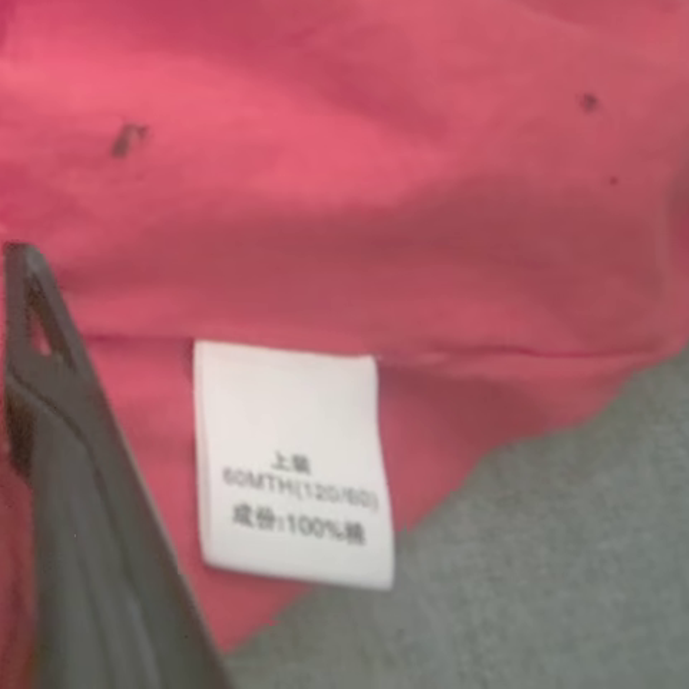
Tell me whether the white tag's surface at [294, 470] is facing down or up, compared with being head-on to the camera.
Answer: up
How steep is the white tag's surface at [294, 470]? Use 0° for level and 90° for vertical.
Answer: 11 deg
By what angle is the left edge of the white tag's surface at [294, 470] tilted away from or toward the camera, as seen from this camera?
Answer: toward by 23 deg
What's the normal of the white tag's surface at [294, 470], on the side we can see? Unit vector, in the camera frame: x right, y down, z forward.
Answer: [0.43, -0.38, -0.82]
